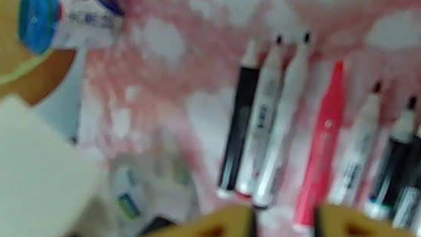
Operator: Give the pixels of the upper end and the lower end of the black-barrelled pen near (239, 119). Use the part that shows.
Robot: (255, 40) and (224, 197)
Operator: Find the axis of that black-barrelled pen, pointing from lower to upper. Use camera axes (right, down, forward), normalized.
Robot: [0.19, -0.96, -0.22]
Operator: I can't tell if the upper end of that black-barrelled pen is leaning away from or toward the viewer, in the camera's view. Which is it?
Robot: toward the viewer
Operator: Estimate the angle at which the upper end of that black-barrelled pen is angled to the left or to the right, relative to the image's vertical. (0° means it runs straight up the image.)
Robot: to the right by 11 deg
